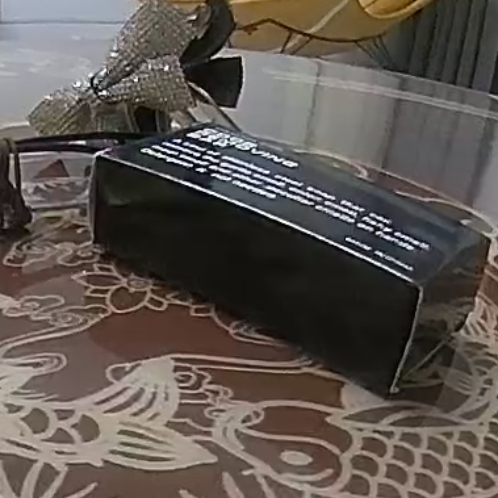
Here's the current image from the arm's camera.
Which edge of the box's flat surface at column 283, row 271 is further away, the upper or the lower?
the lower edge
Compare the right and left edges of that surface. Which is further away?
the left edge
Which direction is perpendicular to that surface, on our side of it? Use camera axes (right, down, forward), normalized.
[-0.52, 0.27, -0.81]
